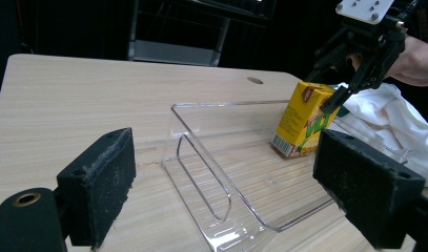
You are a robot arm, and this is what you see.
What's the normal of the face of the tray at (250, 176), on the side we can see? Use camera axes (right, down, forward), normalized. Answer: [0.27, -0.81, -0.51]
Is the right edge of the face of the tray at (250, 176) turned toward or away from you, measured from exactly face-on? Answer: away
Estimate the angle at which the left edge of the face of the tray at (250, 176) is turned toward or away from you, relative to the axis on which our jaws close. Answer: 15 deg toward
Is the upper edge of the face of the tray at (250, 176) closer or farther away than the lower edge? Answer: farther away
